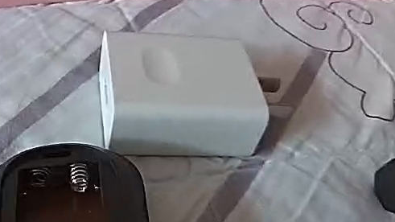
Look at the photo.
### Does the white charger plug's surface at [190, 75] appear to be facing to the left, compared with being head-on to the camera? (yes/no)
No

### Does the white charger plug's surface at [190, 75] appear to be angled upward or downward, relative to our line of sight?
Up

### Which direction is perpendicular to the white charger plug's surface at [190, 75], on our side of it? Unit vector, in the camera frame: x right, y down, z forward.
(0.24, -0.67, -0.70)

